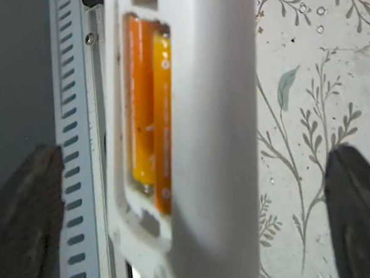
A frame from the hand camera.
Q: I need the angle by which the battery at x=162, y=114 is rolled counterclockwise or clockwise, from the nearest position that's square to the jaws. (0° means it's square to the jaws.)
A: 0 degrees.
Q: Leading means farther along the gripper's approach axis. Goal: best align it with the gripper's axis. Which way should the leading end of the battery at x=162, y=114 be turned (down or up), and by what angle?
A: Turn it 63 degrees down.
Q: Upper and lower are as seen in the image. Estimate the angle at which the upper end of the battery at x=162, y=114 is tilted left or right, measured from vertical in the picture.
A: 1 degree left.
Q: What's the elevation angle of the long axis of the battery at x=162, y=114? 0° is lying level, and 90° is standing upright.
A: 24 degrees.
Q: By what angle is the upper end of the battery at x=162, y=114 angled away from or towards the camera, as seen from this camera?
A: 23 degrees towards the camera.
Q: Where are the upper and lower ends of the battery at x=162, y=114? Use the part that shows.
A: x=161, y=27 and x=163, y=214
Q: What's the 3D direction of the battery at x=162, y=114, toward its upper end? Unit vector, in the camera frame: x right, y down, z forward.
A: (-0.02, -0.91, -0.42)
